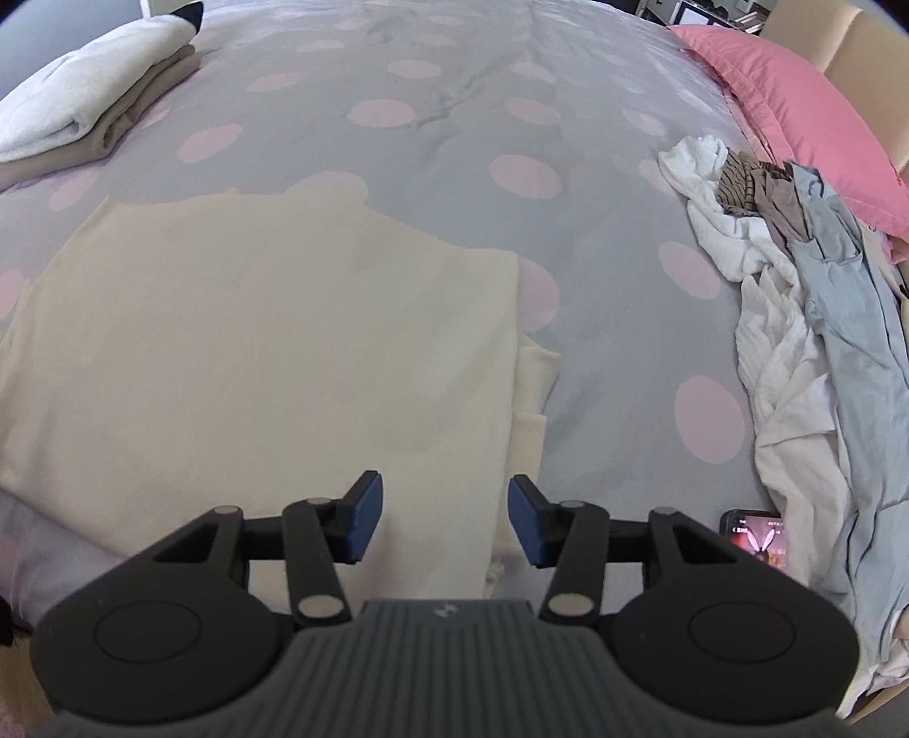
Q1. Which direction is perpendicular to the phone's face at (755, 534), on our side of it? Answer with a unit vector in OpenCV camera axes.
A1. (0.01, -0.47, -0.88)

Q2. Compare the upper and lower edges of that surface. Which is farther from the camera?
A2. Upper

